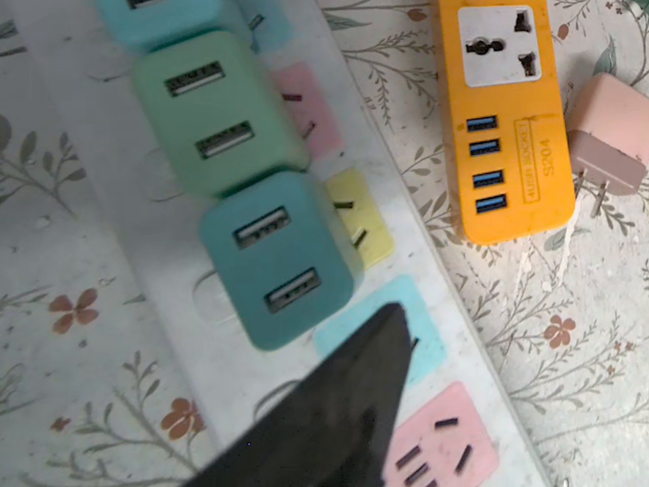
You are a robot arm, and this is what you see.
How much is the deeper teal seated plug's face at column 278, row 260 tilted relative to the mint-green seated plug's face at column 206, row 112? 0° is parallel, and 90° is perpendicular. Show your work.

Normal (right, down, forward): [-0.09, 0.07, -0.99]
Other normal: [-0.10, 0.05, -0.99]
Result: 1 deg

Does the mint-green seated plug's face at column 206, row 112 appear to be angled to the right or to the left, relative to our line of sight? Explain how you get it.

Normal (right, down, forward): [-0.10, 0.05, -0.99]
Result: left

